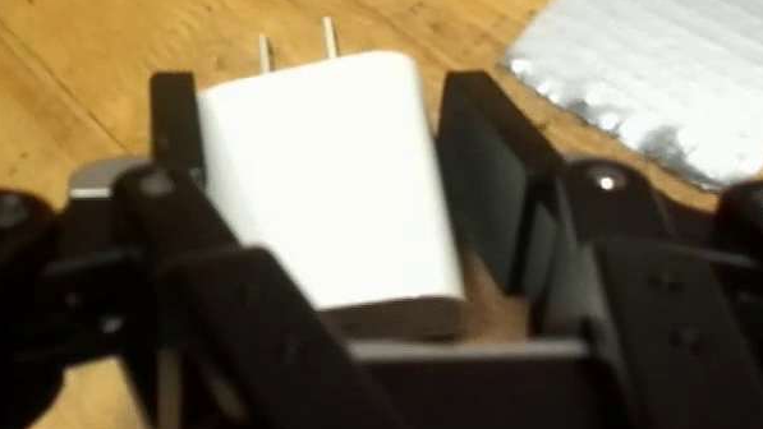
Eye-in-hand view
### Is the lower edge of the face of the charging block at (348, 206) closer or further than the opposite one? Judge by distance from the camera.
Closer

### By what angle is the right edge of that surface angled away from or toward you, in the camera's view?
Away by 1°

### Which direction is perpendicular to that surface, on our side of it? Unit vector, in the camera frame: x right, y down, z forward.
x=0.05, y=-0.28, z=-0.96

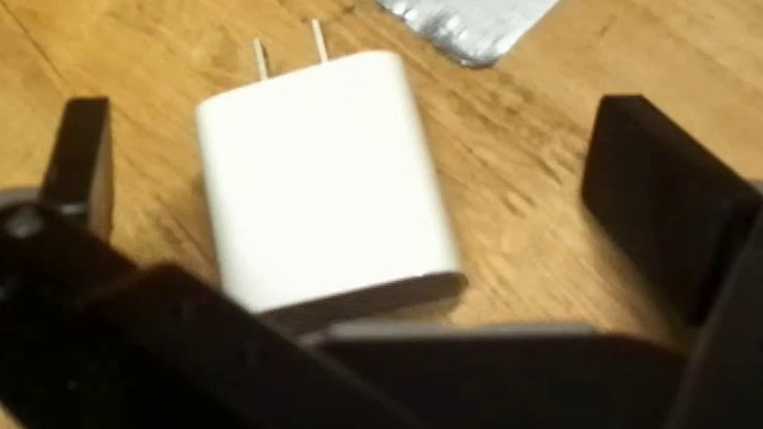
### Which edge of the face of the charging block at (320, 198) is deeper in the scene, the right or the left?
Left

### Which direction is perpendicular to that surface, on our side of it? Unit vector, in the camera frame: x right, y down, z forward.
x=-0.15, y=-0.23, z=-0.96

